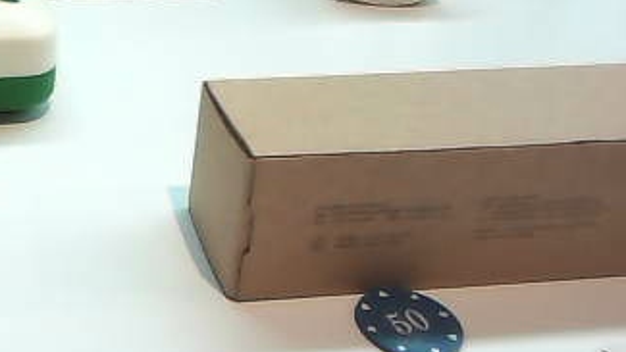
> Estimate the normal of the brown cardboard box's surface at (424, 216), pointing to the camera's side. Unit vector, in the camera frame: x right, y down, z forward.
(0.39, 0.50, -0.77)
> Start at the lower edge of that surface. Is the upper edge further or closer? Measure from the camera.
closer
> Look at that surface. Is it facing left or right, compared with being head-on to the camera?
right
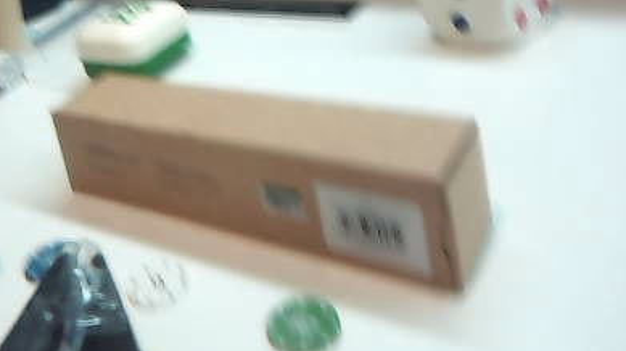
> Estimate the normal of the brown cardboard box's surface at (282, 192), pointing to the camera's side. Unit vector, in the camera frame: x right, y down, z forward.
(-0.47, 0.49, -0.73)
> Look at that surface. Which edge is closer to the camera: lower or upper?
the upper edge
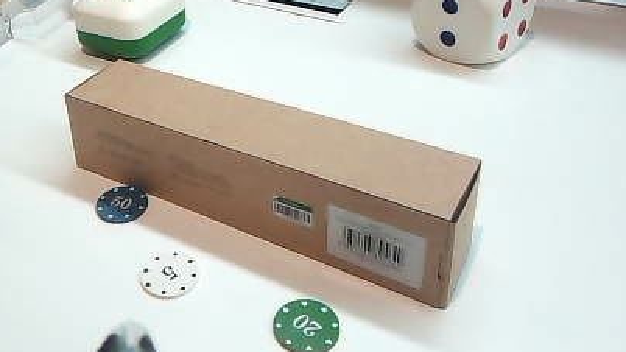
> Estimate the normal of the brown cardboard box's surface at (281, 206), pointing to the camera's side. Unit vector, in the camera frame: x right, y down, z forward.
(-0.43, 0.52, -0.74)
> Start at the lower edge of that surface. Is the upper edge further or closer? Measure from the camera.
closer
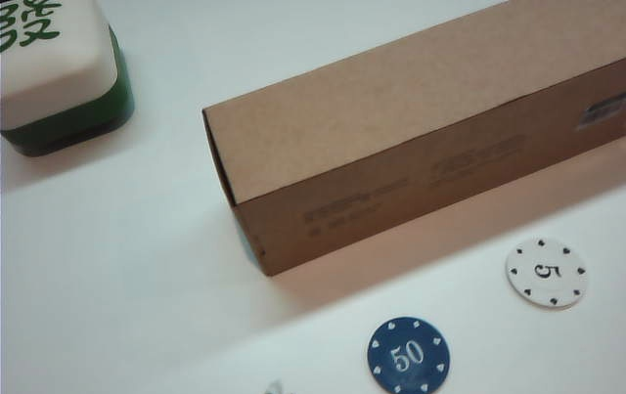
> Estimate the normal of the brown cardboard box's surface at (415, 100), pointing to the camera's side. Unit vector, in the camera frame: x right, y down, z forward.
(-0.11, -0.56, -0.82)
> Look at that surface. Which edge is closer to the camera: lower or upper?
the lower edge
